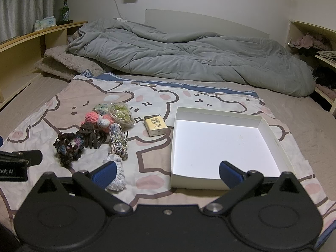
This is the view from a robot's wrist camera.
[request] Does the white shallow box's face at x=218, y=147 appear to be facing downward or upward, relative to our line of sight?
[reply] Up.
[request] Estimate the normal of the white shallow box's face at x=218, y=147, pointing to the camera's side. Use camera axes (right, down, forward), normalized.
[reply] (0.07, -0.79, -0.60)
